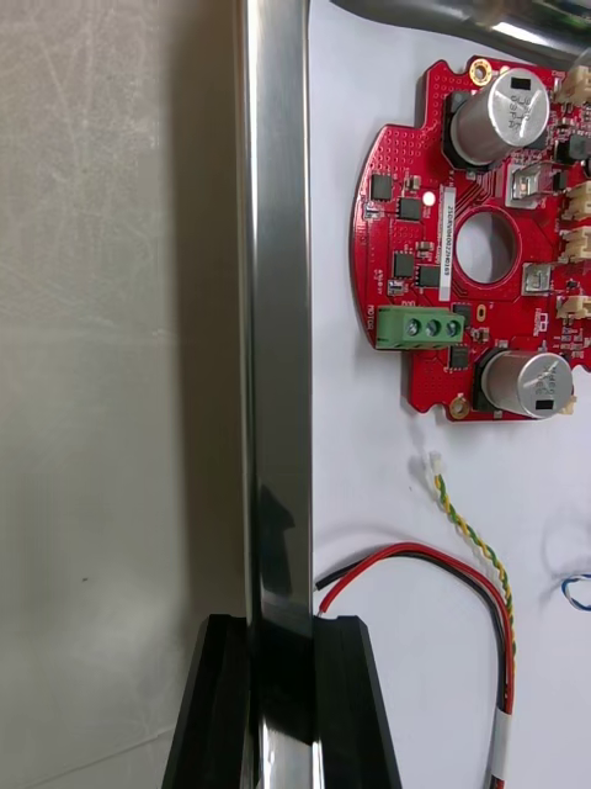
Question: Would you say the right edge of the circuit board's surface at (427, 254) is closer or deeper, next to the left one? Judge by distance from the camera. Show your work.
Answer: Normal (right, down, forward): [0.30, 0.13, -0.94]
Result: Deeper.

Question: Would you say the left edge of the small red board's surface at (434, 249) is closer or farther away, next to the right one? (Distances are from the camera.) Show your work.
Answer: Normal (right, down, forward): [0.30, 0.13, -0.95]
Result: Closer.

